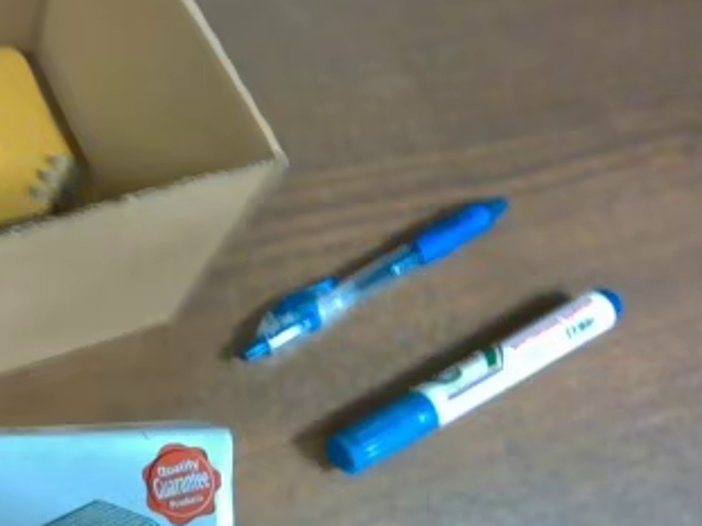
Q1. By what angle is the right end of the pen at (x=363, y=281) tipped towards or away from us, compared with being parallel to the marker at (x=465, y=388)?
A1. 0°.

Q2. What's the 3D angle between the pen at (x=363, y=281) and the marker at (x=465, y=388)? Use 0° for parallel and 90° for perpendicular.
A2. 2°.

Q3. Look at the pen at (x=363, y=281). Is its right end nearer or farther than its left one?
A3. Farther.

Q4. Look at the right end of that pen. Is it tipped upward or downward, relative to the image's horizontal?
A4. Up.

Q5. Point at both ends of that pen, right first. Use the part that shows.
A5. (x=508, y=203) and (x=237, y=349)

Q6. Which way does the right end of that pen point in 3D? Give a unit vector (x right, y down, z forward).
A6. (0.69, -0.38, 0.62)

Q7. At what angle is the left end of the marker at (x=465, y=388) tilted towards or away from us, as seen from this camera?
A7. Towards by 42°.

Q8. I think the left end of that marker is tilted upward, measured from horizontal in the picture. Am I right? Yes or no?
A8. No.

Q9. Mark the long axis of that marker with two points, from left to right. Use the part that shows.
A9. (x=332, y=464) and (x=620, y=300)

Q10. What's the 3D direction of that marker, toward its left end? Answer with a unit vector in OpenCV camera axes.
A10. (-0.70, 0.35, -0.62)

